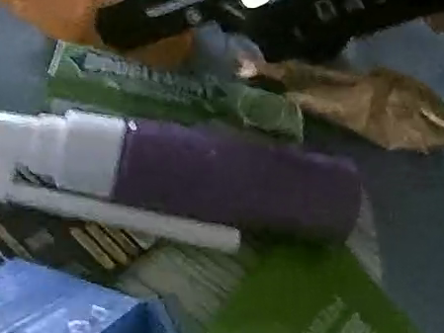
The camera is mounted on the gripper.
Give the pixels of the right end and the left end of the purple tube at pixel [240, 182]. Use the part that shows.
[360, 208] and [118, 156]

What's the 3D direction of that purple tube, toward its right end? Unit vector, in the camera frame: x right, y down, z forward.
(0.92, 0.20, 0.35)

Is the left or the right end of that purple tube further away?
The right end.

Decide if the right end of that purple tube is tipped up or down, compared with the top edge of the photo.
Down.

